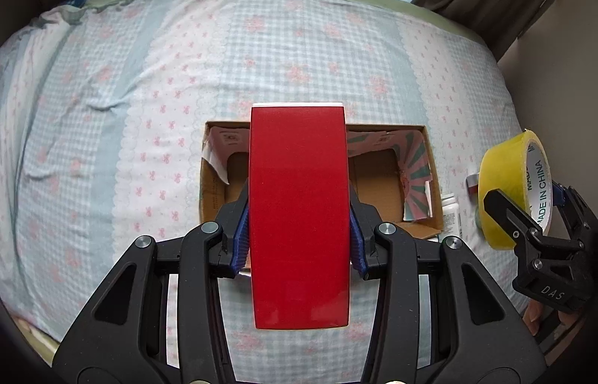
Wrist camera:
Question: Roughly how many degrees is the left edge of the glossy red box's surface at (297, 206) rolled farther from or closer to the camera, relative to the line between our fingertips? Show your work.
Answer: Normal (right, down, forward): x=0.01, y=0.01, z=-1.00
Line between the fingertips: x=1.00, y=0.00, z=0.01
Result: 0°

